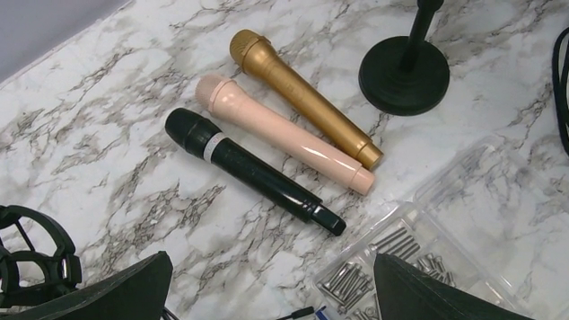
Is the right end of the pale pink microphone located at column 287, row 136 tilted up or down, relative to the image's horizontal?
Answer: down
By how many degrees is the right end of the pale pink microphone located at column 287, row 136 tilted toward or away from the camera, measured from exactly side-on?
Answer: 17° toward the camera
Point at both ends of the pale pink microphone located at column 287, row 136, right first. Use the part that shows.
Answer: column 370, row 187 and column 199, row 82
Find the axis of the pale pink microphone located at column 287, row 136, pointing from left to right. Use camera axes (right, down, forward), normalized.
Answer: [0.82, 0.51, -0.25]
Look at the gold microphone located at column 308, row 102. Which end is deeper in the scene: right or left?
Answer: the left end
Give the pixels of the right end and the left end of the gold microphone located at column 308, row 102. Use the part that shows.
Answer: column 376, row 163 and column 234, row 36
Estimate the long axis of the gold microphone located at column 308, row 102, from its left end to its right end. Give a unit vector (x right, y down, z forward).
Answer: [0.69, 0.65, -0.30]
